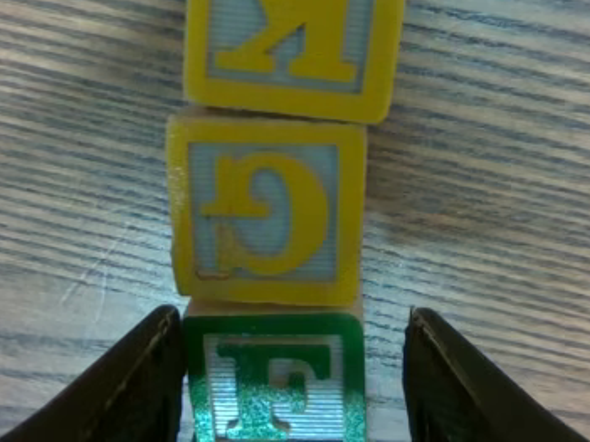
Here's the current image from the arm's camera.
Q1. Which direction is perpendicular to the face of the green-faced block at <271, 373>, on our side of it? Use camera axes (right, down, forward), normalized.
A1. x=-0.06, y=0.36, z=-0.93

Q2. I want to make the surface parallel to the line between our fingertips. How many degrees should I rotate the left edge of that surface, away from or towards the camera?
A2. turn it towards the camera by 4 deg

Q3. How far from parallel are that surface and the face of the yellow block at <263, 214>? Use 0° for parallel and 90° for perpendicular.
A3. 2 deg

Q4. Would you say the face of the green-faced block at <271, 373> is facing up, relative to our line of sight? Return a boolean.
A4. false

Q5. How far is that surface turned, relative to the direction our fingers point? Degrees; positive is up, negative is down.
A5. 12

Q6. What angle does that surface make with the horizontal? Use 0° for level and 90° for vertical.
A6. 2 deg

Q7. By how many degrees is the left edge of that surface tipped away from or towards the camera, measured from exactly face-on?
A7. away by 7 deg

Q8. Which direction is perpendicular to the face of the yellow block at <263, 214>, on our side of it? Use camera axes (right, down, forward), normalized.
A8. x=-0.08, y=0.39, z=-0.92

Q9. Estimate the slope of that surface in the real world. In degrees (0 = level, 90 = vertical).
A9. 1 deg

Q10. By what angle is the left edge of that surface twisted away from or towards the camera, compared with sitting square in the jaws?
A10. away by 4 deg

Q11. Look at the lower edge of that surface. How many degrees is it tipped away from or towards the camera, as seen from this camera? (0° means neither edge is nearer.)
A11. away by 22 deg

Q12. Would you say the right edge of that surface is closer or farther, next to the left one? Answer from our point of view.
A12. closer

